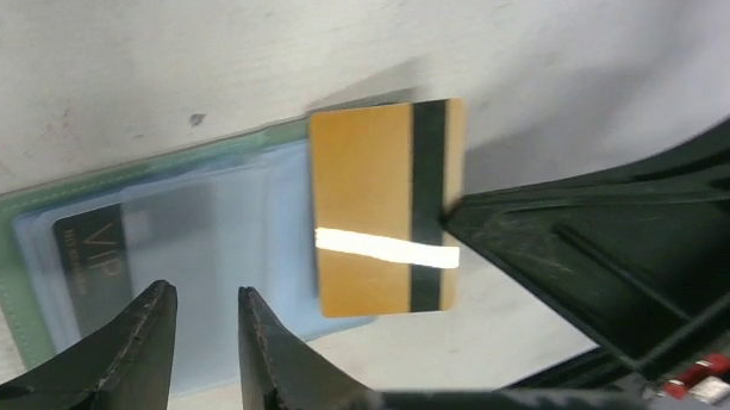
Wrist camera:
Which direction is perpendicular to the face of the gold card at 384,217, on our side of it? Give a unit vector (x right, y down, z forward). (0.14, 0.36, -0.92)
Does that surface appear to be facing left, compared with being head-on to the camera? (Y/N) N
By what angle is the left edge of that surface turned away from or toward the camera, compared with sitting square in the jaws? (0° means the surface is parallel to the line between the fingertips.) away by 5 deg
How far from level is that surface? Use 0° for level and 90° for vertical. 29 deg
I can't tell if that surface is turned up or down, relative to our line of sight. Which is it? down
